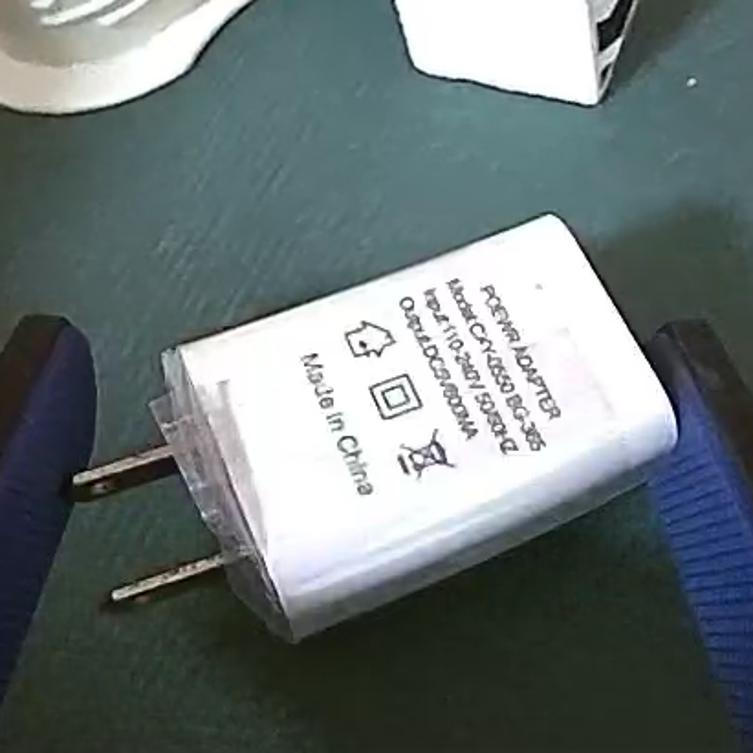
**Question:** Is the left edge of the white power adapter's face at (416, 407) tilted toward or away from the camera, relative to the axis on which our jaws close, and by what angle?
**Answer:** 0°

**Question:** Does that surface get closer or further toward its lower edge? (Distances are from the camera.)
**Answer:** Closer

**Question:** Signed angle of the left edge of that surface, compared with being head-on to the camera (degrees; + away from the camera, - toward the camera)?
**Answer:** -2

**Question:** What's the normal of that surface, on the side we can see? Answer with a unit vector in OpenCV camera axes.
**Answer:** (0.01, -0.39, -0.92)

